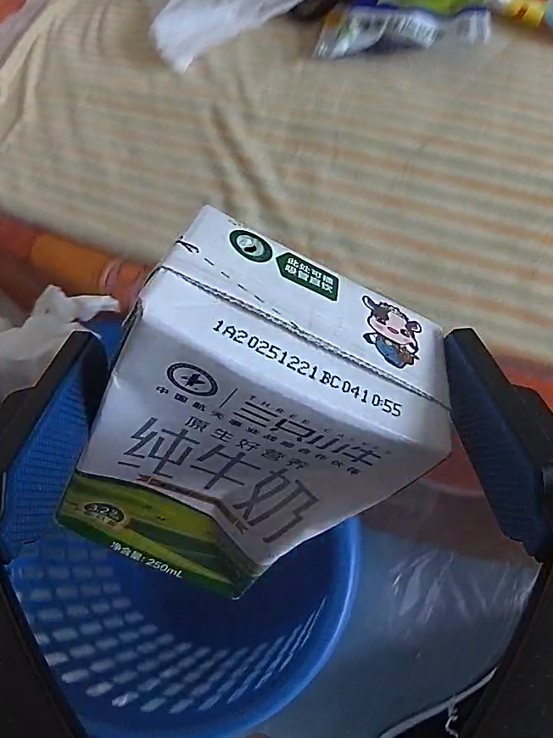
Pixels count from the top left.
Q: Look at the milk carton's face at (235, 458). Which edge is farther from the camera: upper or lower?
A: lower
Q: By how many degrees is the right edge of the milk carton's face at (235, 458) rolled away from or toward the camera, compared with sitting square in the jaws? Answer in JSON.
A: {"direction": "toward", "degrees": 13}
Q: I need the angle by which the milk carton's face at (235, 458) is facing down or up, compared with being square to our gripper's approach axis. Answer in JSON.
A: {"direction": "down", "degrees": 7}
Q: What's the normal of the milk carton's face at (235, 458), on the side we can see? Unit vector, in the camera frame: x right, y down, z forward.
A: [-0.21, 0.63, -0.75]
